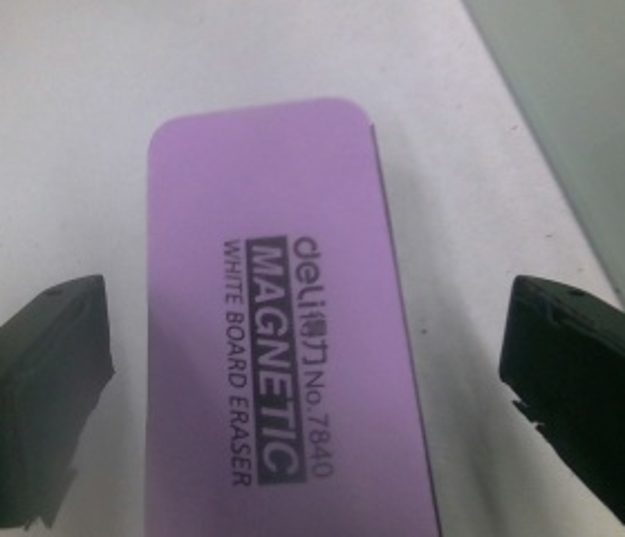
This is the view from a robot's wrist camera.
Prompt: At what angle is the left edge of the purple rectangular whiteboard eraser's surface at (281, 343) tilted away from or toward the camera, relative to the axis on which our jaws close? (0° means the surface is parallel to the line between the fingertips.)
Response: away by 7 degrees

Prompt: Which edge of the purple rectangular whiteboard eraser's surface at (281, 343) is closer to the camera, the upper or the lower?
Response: lower

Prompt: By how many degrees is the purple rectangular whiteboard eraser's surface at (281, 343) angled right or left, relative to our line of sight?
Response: left by 4 degrees

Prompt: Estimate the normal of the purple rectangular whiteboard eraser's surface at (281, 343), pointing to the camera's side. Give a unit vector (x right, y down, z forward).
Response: [-0.01, -0.34, -0.94]

